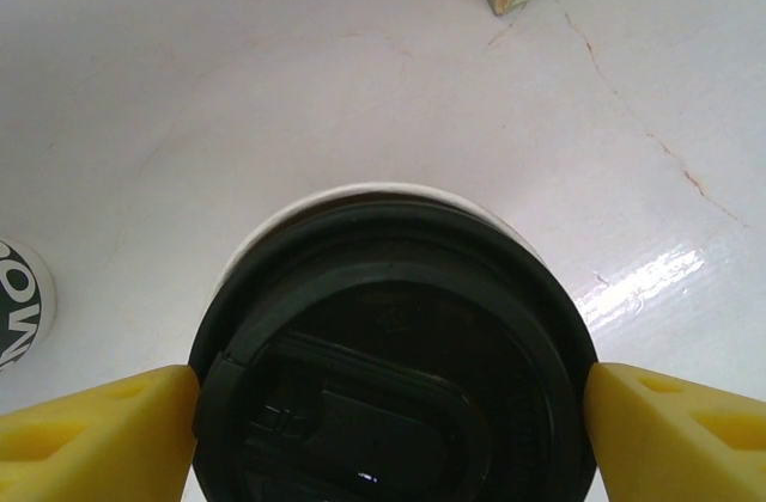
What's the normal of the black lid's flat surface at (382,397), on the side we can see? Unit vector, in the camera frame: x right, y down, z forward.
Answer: x=0.01, y=0.13, z=-0.99
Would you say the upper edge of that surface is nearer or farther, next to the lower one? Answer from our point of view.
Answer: Nearer.
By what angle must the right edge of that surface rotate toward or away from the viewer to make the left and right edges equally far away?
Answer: 0°.
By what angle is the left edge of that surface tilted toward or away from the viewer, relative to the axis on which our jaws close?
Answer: Toward by 1°.
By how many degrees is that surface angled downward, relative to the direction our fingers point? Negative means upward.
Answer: -22
